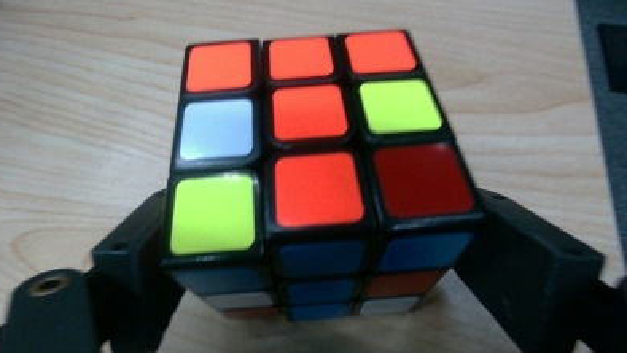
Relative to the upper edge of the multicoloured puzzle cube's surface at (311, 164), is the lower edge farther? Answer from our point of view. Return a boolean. False
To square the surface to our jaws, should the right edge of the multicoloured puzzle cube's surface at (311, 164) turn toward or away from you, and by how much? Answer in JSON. {"turn": "away", "degrees": 5}
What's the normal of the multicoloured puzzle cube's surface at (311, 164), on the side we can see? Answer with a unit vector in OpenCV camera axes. x=-0.02, y=-0.51, z=-0.86
